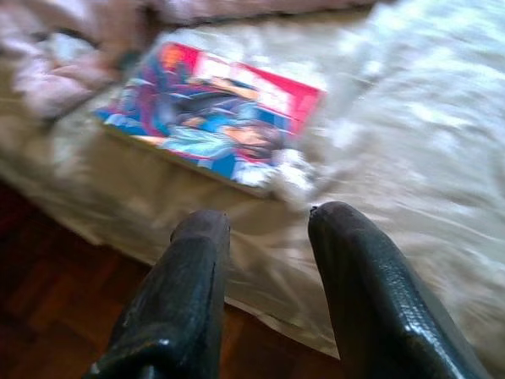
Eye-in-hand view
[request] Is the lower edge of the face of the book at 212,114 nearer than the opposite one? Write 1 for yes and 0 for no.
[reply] 1
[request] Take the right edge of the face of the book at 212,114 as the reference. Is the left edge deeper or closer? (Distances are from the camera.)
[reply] deeper
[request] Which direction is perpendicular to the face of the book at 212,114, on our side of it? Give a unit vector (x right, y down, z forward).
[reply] [-0.08, -0.52, -0.85]
